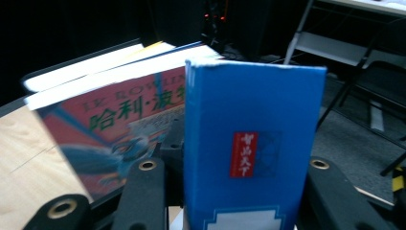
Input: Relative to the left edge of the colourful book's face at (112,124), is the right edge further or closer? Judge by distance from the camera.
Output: Further
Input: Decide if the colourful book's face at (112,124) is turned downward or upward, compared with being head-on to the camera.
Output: Downward
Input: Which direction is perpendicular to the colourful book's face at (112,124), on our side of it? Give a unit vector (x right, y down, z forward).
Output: (0.60, 0.62, -0.51)
